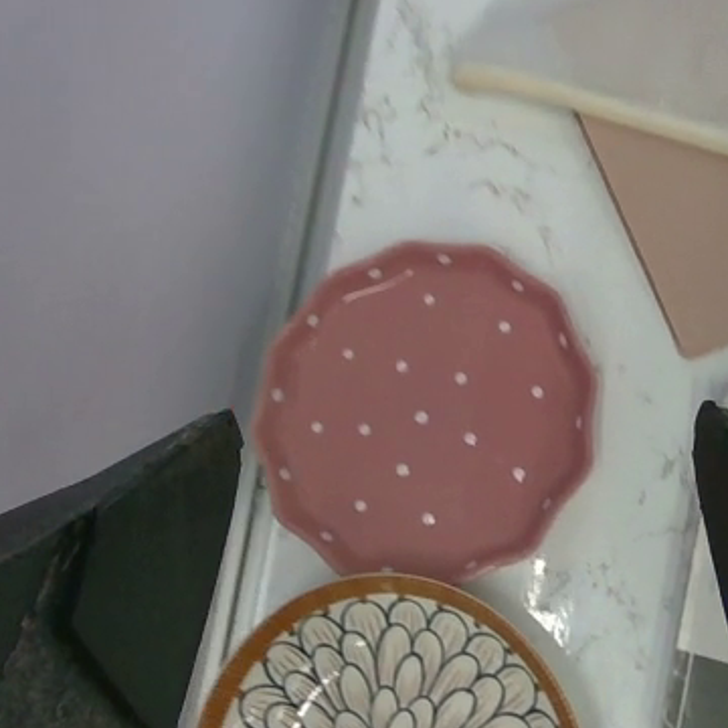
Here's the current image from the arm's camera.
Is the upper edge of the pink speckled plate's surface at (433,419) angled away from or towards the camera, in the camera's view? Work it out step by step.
Normal (right, down, forward): (-0.31, -0.22, -0.93)
Result: away

